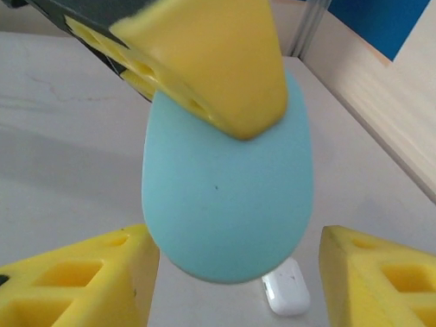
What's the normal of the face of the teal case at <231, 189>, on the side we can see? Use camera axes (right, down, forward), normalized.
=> x=-0.01, y=-0.08, z=-1.00
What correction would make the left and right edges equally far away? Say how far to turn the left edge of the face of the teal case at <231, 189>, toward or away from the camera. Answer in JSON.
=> {"turn": "away", "degrees": 2}
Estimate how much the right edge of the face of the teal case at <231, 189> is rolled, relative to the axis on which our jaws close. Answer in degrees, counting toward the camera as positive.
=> -3
